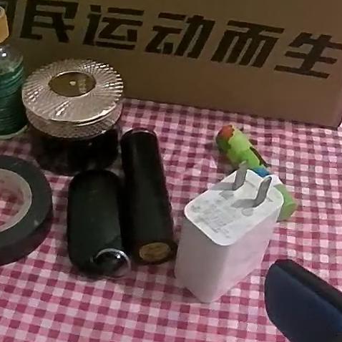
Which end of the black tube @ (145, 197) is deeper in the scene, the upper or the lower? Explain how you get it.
Ends: lower (154, 264); upper (136, 129)
Axis, upper to lower (right, down, forward): x=0.14, y=0.77, z=-0.63
Result: Upper
